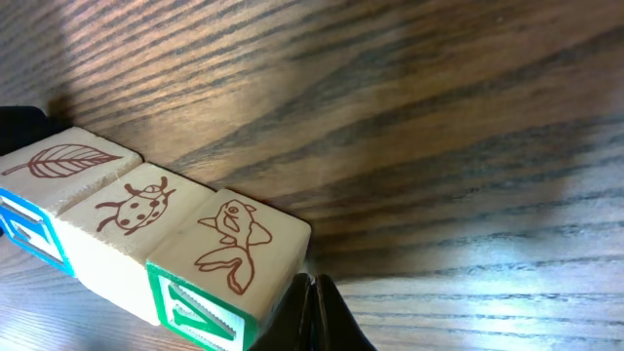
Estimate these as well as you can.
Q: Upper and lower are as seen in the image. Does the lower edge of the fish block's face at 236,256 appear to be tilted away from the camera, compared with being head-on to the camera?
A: No.
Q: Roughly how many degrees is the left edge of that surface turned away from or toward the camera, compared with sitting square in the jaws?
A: Toward by 9 deg.
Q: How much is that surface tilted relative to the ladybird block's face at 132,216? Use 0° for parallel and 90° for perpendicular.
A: 1 deg.
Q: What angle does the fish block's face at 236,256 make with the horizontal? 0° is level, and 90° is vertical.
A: 89 deg.
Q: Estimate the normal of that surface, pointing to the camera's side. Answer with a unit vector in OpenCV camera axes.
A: x=0.17, y=-0.78, z=-0.60
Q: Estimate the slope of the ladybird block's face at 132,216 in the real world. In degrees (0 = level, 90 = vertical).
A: 89 deg.
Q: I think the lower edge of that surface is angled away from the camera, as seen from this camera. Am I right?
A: No.
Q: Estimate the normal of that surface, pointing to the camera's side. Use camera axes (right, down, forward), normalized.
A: x=0.18, y=-0.78, z=-0.60
